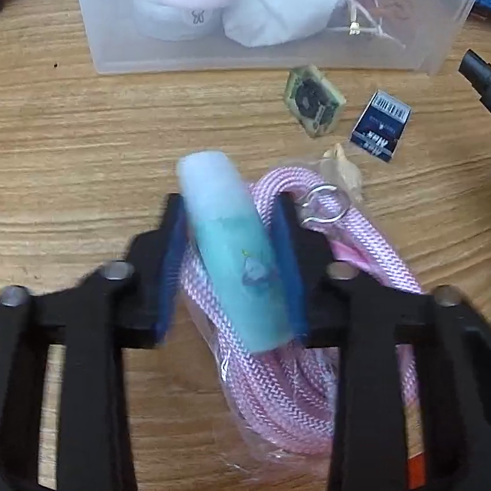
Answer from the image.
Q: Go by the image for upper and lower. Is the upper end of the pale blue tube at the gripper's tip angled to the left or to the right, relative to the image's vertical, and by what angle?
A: left by 23°
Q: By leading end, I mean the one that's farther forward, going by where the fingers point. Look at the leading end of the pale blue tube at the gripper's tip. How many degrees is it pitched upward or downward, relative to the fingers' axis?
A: up by 35°
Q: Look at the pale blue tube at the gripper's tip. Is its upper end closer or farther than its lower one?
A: farther
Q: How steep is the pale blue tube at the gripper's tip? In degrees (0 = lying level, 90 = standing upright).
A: 1°
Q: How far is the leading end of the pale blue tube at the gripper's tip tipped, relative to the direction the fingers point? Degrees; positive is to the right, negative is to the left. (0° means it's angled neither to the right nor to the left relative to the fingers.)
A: -25
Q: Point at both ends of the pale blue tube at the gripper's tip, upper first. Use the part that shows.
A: (197, 151) and (279, 348)
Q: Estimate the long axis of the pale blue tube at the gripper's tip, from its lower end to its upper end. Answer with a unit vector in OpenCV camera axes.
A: (-0.37, -0.88, 0.29)
